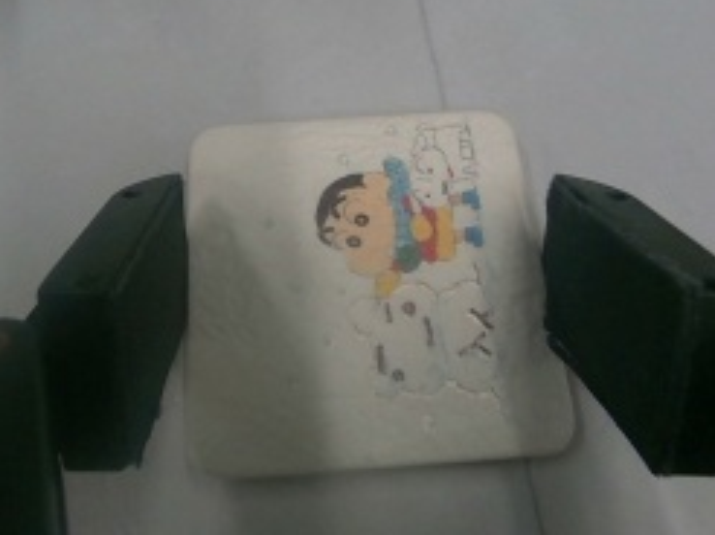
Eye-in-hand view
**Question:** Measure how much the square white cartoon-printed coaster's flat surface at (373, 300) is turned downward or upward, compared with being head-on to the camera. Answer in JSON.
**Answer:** {"direction": "up", "degrees": 13}

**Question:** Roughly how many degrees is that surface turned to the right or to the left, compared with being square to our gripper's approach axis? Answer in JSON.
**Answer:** {"direction": "left", "degrees": 3}

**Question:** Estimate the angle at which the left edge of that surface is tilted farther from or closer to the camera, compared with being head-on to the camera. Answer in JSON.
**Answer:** {"direction": "closer", "degrees": 4}

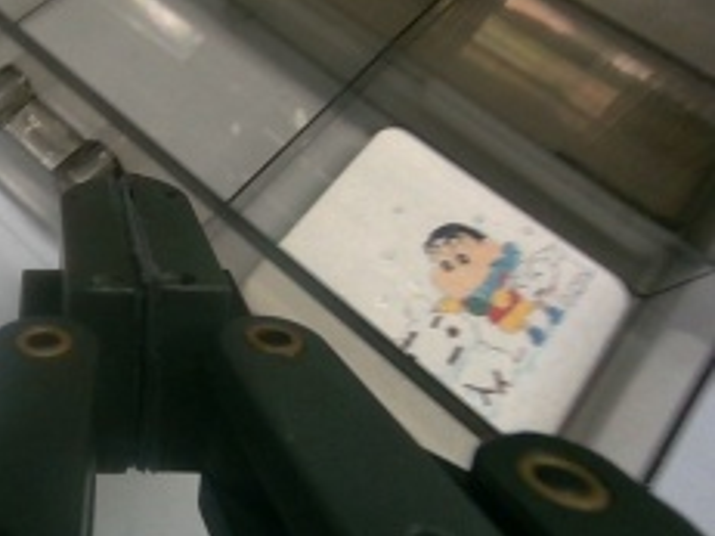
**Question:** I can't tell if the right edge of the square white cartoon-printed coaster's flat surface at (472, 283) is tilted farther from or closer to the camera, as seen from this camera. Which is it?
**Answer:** Farther

